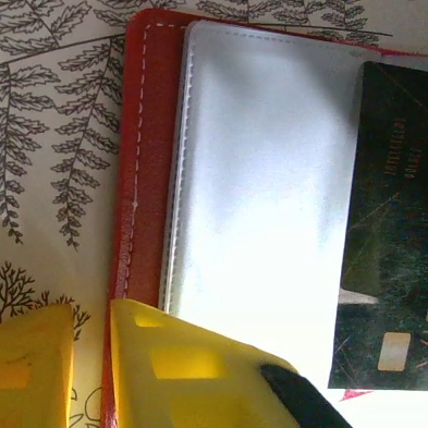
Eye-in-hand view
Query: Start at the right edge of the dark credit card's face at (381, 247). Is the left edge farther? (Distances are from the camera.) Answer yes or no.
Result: no
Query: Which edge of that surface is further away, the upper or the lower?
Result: the lower edge
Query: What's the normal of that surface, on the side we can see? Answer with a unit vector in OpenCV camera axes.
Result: x=0.50, y=0.23, z=-0.84
